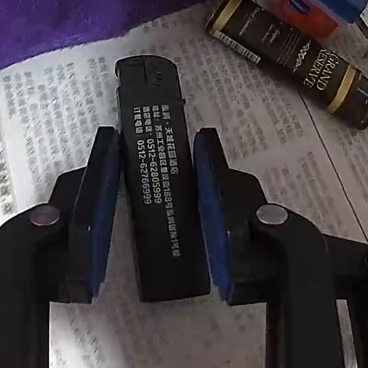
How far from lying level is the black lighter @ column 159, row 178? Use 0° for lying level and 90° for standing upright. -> 0 degrees
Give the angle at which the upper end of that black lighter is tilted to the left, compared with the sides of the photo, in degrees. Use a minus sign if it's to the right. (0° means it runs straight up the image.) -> 6
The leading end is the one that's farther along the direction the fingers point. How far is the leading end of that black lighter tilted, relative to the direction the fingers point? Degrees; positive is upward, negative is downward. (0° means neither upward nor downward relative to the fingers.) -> 43
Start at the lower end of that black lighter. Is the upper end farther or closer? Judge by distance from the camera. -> Farther
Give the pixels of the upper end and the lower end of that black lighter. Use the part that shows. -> column 147, row 54 and column 172, row 300
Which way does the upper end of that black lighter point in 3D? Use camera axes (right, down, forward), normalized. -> x=-0.12, y=-0.98, z=0.18
